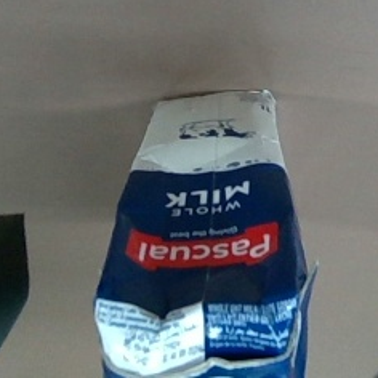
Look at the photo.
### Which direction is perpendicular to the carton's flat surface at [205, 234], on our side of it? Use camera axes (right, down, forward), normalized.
[-0.10, -0.88, -0.47]

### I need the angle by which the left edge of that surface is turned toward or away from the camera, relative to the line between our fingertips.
3° away from the camera.

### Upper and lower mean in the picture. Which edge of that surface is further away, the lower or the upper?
The upper edge.

